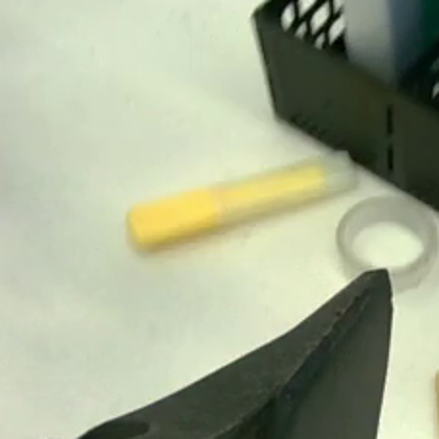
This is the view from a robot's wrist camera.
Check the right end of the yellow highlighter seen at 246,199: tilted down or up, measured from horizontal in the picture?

up

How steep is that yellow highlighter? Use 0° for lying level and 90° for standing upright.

5 degrees

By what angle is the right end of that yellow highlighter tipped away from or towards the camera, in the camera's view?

away by 5 degrees

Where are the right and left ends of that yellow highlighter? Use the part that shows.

354,169 and 128,233

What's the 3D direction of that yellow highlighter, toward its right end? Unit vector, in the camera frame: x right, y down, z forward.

x=0.96, y=-0.29, z=0.05

